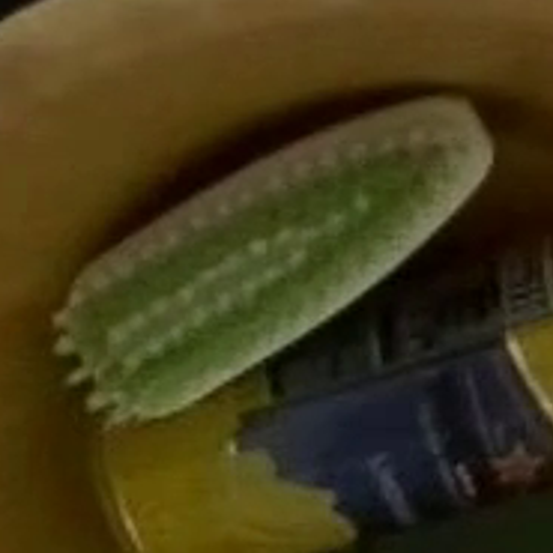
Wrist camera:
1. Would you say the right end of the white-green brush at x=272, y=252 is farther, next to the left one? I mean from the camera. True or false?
False.
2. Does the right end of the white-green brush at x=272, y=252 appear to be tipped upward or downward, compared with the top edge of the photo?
Upward.
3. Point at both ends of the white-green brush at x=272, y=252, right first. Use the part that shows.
x=477, y=116 and x=74, y=383
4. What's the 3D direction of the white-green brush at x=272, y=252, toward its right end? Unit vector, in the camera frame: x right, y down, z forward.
x=0.84, y=-0.53, z=-0.15
